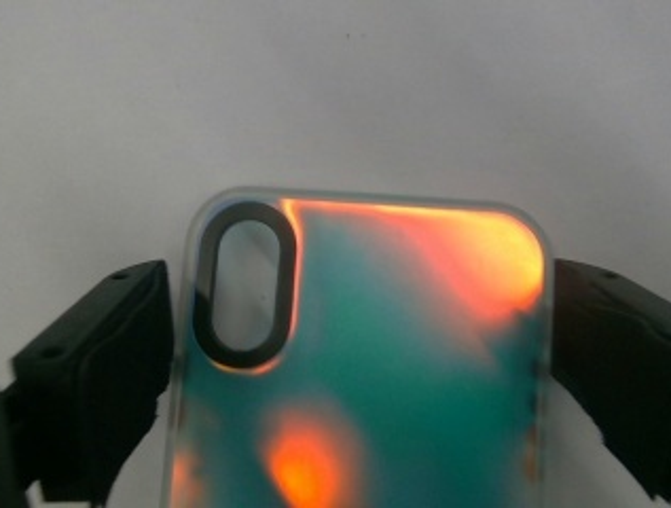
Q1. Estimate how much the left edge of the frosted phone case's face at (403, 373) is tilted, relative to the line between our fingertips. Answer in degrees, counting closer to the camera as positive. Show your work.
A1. Normal (right, down, forward): [0.02, -0.08, -1.00]
Line between the fingertips: [1.00, 0.01, 0.05]
Result: -2

